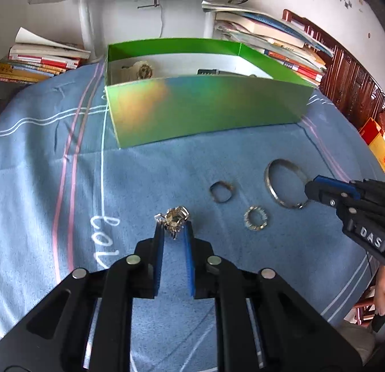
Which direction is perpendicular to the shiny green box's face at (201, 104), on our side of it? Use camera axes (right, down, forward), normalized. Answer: x=0.35, y=0.83, z=-0.44
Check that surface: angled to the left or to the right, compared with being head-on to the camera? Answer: Right
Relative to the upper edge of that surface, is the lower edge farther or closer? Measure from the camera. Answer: Farther
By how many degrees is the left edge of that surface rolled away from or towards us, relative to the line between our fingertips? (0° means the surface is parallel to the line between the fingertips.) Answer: 17° towards
